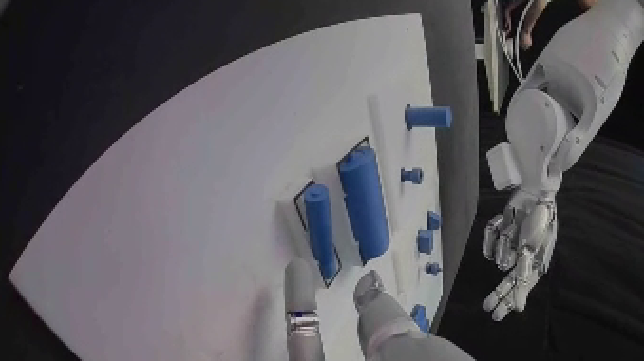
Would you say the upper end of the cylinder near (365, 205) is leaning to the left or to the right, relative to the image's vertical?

left

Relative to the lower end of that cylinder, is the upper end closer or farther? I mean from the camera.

closer

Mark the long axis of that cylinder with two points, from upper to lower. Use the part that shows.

(352, 149) and (377, 259)

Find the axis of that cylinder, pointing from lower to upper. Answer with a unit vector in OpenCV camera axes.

(-0.34, -0.88, -0.33)

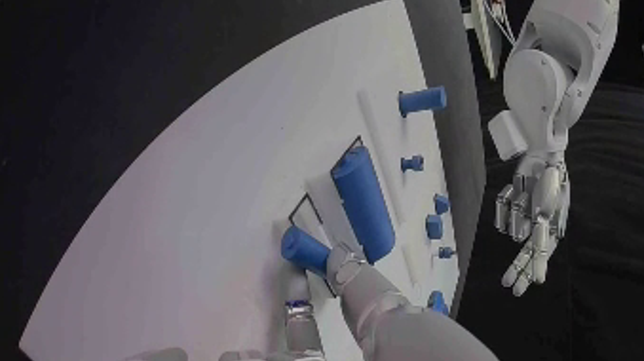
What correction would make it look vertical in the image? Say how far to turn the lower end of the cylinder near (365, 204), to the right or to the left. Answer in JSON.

{"turn": "left", "degrees": 20}

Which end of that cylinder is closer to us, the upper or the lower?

the upper end

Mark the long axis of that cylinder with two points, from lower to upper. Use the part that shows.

(383, 257) and (346, 152)

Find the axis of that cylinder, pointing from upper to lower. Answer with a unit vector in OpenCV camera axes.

(0.45, 0.84, 0.31)

